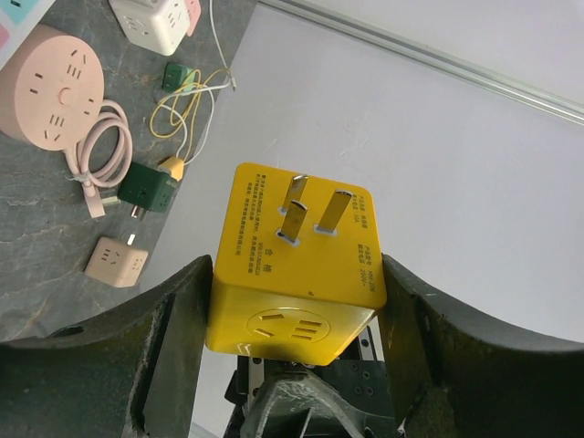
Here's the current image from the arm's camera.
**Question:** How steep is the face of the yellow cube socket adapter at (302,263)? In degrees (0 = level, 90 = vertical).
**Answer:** 88°

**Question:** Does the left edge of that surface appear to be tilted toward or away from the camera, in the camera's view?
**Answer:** toward

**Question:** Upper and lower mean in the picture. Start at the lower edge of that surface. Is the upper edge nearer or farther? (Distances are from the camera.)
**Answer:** farther

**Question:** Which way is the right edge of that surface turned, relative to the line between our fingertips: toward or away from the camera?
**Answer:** away

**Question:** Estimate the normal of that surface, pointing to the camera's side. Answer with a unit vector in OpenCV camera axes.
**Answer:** (0.24, -0.61, -0.75)

